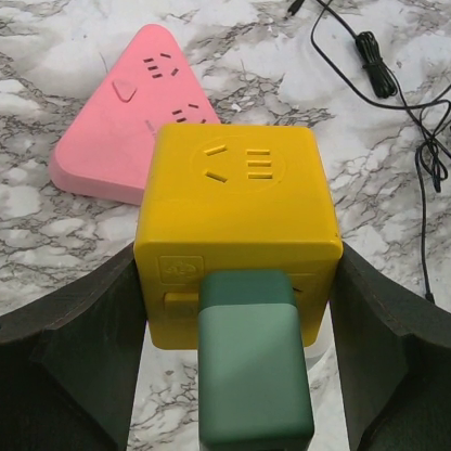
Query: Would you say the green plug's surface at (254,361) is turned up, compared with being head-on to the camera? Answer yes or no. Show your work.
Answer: Normal (right, down, forward): x=0.02, y=-0.65, z=-0.76
Result: Yes.
